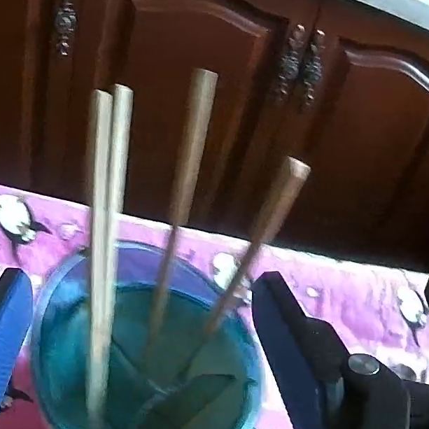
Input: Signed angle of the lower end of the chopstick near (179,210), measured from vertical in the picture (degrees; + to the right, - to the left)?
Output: -12
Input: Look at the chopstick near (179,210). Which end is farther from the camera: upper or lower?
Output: the lower end
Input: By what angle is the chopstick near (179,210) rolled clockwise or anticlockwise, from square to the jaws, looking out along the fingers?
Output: clockwise by 10 degrees
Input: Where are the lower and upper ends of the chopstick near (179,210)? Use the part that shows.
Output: (147,350) and (207,69)
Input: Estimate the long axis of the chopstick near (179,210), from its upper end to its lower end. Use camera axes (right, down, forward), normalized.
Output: x=-0.22, y=0.93, z=0.29
